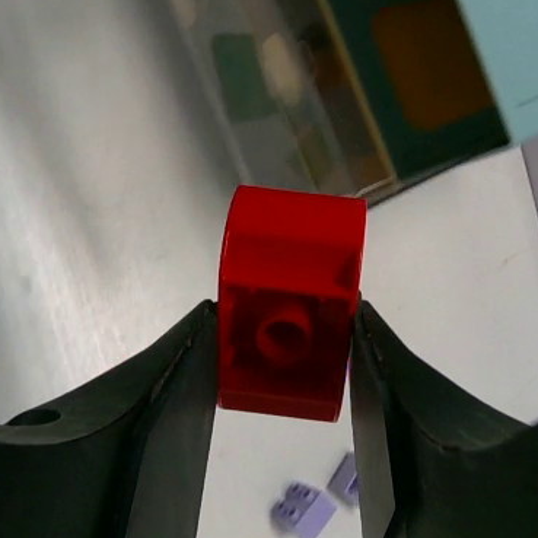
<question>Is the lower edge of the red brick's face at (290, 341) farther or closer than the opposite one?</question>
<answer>Farther.</answer>
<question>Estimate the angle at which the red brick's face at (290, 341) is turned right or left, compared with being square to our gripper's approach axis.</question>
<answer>5 degrees left.</answer>
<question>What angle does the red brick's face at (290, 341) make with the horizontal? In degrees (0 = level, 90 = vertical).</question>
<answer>44 degrees.</answer>
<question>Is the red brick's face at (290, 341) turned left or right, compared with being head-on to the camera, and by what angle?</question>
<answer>7 degrees left.</answer>
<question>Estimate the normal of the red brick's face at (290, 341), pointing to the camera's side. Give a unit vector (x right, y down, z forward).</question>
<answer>[-0.15, 0.36, -0.92]</answer>
